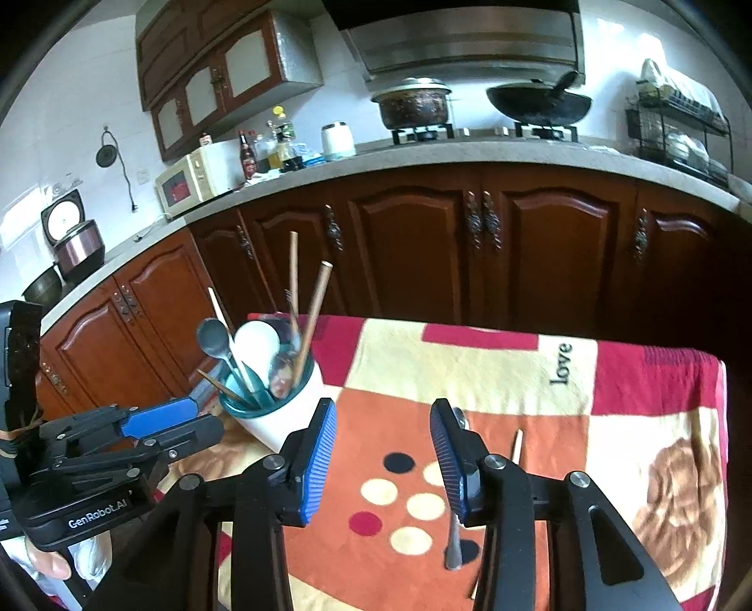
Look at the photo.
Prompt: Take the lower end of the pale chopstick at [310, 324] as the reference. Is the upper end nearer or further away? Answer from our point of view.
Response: Nearer.

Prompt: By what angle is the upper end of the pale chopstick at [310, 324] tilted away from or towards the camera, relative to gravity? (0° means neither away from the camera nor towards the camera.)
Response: 7 degrees towards.

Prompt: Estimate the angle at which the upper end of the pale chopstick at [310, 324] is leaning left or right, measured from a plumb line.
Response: 32 degrees right.

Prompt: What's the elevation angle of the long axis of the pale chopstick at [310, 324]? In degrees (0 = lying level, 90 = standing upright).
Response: 57 degrees.

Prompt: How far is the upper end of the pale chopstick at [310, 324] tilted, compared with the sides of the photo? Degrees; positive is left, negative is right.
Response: -15

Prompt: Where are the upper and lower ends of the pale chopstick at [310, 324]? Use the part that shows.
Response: [328, 262] and [294, 387]

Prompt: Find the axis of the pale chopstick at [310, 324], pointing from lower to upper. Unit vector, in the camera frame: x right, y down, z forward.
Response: (0.34, -0.85, -0.40)

